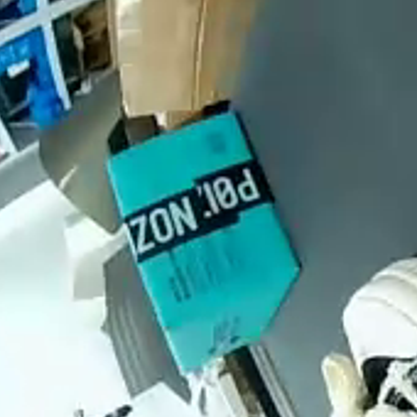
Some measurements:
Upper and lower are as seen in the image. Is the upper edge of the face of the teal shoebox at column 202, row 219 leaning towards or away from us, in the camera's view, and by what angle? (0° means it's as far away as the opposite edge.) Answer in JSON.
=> {"direction": "away", "degrees": 25}
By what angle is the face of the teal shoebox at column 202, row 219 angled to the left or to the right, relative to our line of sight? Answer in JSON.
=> {"direction": "none", "degrees": 0}
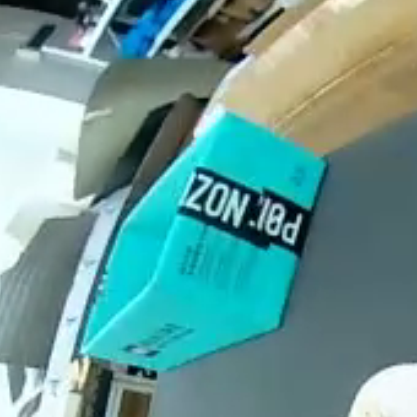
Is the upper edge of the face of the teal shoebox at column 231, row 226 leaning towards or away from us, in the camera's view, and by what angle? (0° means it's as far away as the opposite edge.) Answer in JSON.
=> {"direction": "away", "degrees": 21}
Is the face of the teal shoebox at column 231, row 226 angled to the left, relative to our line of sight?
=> No
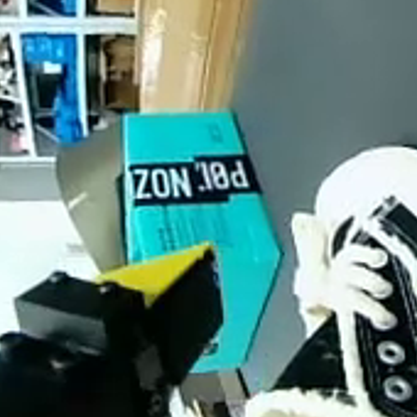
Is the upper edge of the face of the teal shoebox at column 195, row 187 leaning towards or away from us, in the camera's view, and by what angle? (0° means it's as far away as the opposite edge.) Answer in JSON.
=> {"direction": "away", "degrees": 39}
